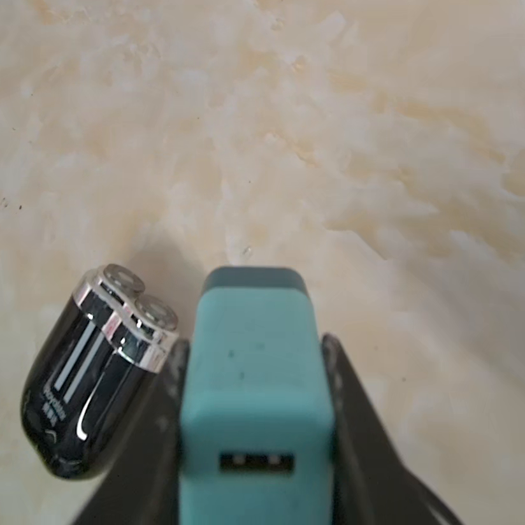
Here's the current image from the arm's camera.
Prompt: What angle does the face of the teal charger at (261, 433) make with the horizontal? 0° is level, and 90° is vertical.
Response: 40 deg

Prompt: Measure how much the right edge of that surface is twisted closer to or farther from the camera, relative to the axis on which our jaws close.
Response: 1 deg farther

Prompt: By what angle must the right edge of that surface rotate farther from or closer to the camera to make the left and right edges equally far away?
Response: Turn it 2 deg closer to the camera

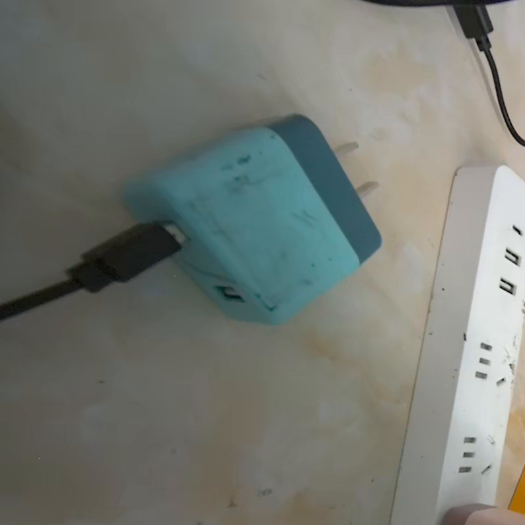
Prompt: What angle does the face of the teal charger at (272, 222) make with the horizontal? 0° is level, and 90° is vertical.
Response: 2 deg

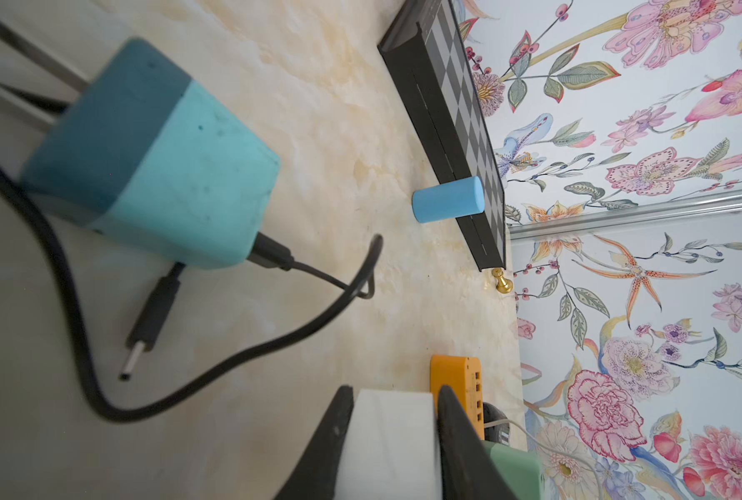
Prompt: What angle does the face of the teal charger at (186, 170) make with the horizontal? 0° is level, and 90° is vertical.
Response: 4 deg

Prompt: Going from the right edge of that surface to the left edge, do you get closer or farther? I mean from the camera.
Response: Closer

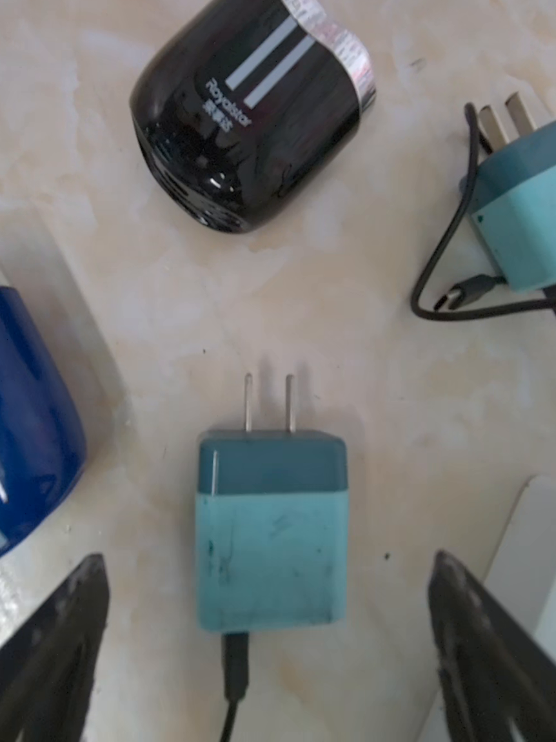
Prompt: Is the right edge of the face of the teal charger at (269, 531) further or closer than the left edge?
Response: Further

